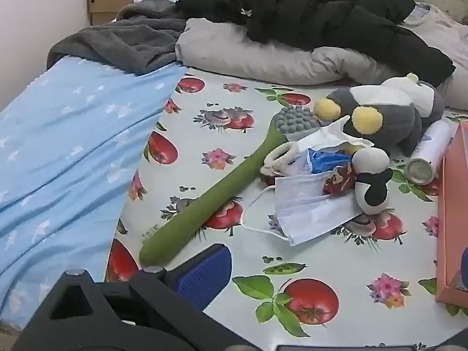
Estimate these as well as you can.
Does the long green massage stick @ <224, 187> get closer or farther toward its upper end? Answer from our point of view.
farther
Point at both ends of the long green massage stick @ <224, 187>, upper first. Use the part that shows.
<307, 107> and <146, 269>
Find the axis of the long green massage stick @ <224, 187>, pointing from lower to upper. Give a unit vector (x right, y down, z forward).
(0.56, -0.54, 0.62)
